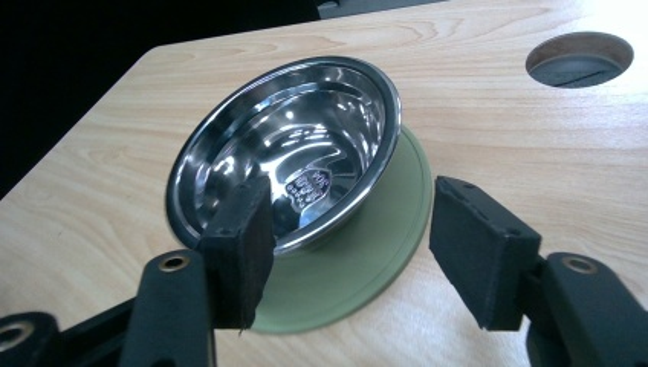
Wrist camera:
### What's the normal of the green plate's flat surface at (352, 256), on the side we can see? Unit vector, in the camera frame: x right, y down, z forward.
[-0.39, -0.56, -0.73]

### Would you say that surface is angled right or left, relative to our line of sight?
Left

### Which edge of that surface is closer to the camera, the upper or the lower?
Lower

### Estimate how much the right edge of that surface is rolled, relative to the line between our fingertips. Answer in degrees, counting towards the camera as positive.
24

